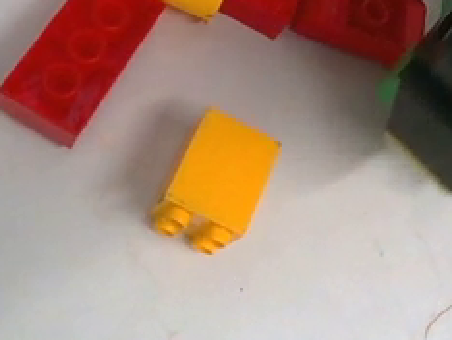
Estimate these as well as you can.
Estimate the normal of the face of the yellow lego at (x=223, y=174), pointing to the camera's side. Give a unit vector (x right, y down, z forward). x=0.25, y=-0.22, z=-0.94
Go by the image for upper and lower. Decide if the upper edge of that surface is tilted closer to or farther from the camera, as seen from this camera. farther
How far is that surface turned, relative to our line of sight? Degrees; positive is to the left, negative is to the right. -15
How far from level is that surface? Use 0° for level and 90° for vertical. 2 degrees
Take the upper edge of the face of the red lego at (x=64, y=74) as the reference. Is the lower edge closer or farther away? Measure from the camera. closer
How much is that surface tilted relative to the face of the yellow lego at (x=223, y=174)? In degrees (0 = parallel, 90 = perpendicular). 5 degrees
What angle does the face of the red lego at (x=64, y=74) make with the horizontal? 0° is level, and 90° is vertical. 4 degrees
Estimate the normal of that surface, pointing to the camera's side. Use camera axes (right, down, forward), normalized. x=0.33, y=-0.17, z=-0.93
